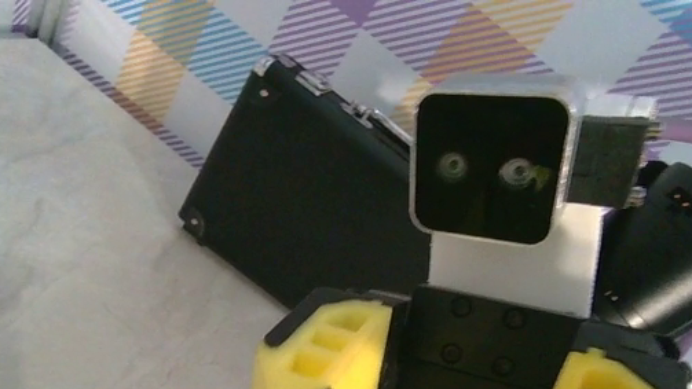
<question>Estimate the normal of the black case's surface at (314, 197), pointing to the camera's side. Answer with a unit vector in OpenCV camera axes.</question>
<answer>x=-0.28, y=0.29, z=-0.91</answer>
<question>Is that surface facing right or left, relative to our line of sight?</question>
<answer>left</answer>
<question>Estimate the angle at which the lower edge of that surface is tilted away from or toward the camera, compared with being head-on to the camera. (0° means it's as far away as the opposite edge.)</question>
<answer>away by 18 degrees</answer>
